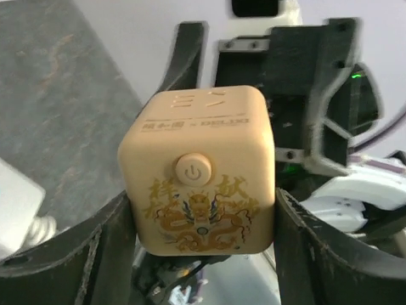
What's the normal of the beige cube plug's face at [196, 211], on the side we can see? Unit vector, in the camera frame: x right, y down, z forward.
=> x=-0.09, y=0.42, z=-0.90
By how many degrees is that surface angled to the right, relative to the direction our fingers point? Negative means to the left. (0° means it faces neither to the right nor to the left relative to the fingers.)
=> -5
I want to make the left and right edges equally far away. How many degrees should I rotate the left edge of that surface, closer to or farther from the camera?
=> Turn it closer to the camera by 8°.
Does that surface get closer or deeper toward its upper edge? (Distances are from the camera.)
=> Closer.
